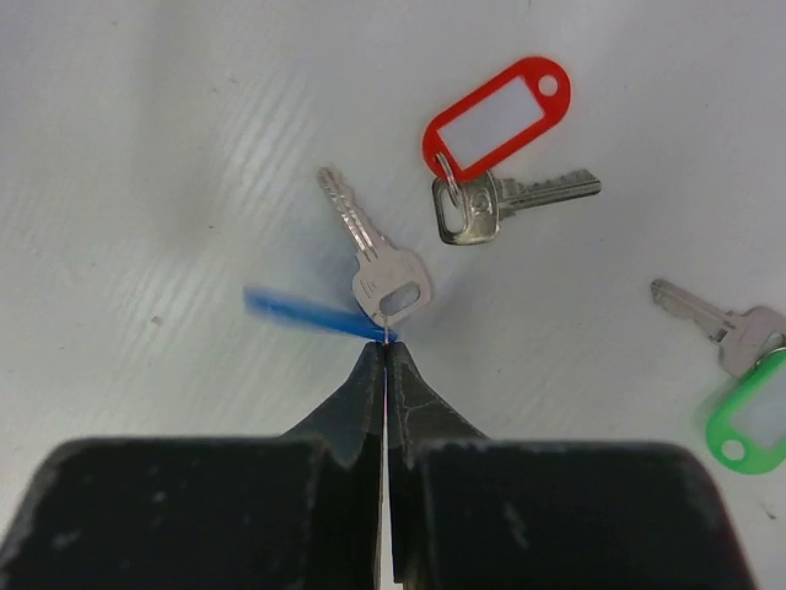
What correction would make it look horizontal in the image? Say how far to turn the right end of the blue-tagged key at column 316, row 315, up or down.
turn it up by 15°
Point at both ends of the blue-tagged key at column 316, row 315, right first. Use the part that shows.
column 386, row 334 and column 243, row 296
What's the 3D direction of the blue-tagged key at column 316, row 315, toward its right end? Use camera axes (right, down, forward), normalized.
(0.97, 0.26, 0.01)
